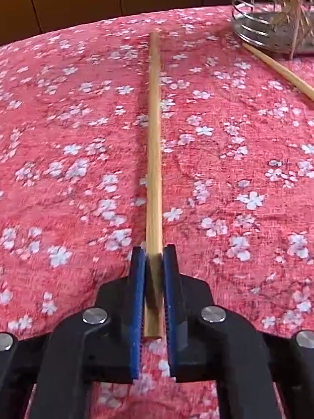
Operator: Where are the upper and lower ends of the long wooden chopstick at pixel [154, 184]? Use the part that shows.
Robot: [154, 31] and [153, 337]
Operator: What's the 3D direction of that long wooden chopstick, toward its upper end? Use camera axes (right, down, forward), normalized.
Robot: (0.00, -0.83, 0.56)
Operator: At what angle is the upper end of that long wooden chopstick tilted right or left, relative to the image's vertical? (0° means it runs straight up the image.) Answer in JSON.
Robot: {"direction": "none", "degrees": 0}
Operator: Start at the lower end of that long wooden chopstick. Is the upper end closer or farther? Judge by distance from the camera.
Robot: farther
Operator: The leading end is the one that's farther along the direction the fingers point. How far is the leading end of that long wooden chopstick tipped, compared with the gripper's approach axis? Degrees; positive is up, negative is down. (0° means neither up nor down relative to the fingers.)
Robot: 35
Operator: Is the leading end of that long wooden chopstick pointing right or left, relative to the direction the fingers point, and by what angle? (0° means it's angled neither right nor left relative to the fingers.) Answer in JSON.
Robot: {"direction": "none", "degrees": 0}
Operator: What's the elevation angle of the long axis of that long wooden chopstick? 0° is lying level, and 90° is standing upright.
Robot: 1 degree
